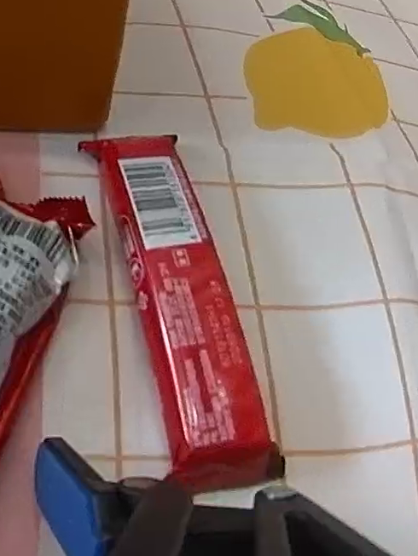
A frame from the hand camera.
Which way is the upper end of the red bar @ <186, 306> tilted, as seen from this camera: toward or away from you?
away
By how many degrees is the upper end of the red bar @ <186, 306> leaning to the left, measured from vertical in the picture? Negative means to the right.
15
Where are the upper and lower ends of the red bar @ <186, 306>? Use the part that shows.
<131, 125> and <226, 490>
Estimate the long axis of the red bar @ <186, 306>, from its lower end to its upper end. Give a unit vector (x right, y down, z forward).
x=-0.26, y=-0.86, z=0.44
